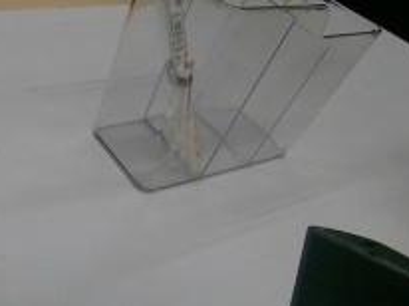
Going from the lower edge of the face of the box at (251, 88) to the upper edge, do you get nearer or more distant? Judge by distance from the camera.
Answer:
nearer
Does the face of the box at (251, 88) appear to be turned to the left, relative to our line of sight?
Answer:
no
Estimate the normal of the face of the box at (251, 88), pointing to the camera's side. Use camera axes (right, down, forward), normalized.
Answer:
x=0.58, y=0.67, z=-0.46
